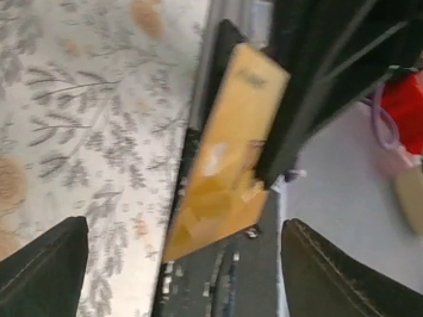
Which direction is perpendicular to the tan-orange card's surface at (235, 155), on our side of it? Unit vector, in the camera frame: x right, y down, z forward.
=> x=0.86, y=0.35, z=-0.37
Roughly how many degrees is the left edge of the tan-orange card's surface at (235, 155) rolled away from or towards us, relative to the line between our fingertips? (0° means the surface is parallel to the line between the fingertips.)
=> 58 deg towards
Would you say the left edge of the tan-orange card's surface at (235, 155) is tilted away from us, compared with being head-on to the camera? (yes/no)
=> No
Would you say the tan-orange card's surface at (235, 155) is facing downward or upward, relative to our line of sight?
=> Down
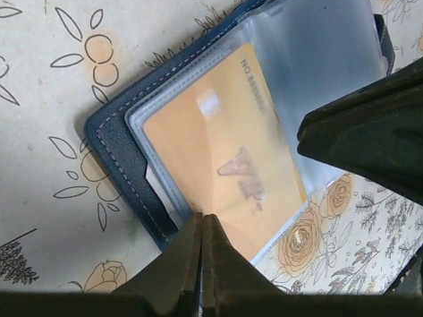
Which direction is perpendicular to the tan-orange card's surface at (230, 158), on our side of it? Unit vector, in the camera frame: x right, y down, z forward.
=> x=0.63, y=0.16, z=-0.76
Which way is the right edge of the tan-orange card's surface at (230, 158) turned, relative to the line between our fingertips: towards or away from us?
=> Away
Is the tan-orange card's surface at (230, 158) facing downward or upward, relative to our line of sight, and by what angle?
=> 12 deg down
